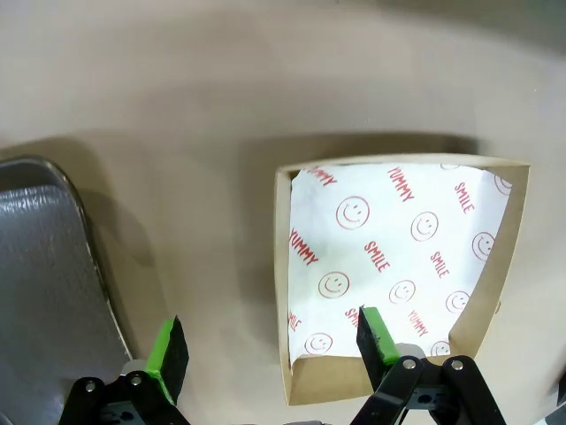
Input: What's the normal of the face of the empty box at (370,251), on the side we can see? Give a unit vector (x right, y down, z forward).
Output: (0.06, 0.35, -0.93)
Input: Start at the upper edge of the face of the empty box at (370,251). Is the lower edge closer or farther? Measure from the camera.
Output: Farther.
